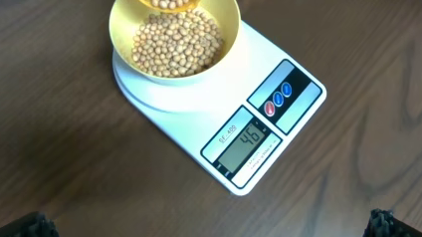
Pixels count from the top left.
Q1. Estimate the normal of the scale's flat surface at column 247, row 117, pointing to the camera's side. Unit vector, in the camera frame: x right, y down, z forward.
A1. [0.09, -0.27, -0.96]

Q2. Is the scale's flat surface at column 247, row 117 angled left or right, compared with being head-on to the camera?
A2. Right.

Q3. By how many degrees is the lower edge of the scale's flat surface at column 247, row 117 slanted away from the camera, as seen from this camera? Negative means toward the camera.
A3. -16

